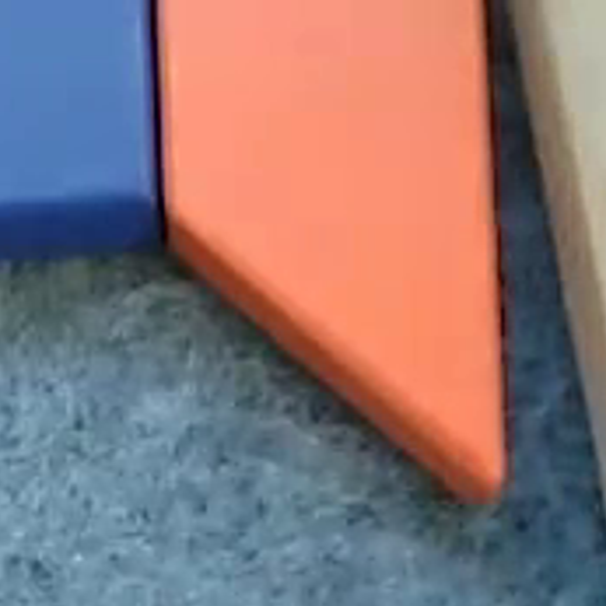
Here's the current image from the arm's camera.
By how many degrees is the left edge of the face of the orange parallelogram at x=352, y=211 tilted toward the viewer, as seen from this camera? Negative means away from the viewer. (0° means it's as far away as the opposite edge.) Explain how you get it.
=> Normal (right, down, forward): [0.03, -0.36, -0.93]
Result: 3
